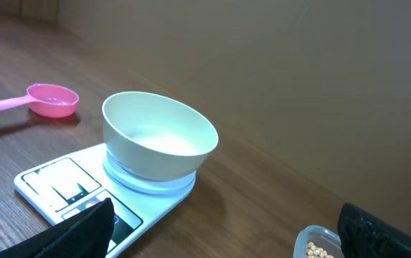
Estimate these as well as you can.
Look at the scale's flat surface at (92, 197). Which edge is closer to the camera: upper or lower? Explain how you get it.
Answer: Normal (right, down, forward): [0.32, -0.80, -0.51]
Result: The lower edge.
